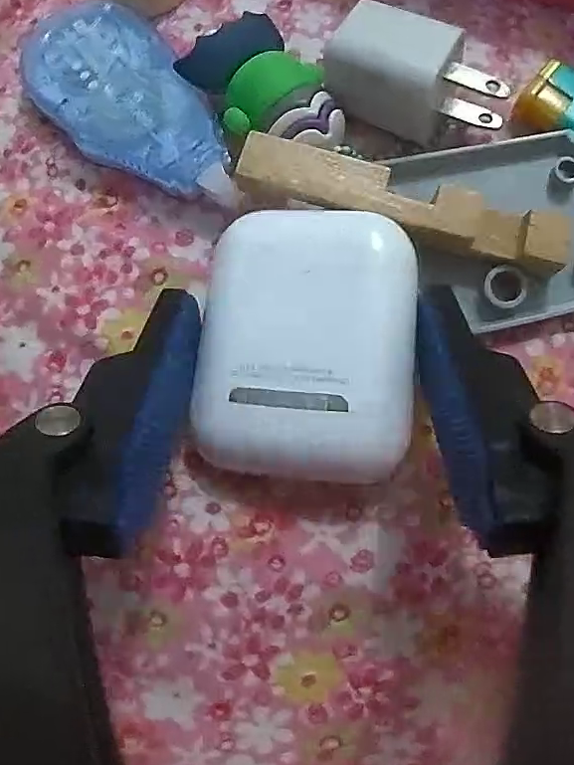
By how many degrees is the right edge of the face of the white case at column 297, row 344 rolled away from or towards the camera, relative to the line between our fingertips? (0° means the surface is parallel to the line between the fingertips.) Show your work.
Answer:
Normal (right, down, forward): (-0.15, -0.12, -0.98)
Line between the fingertips: (1.00, 0.01, -0.03)
Result: towards the camera by 7 deg
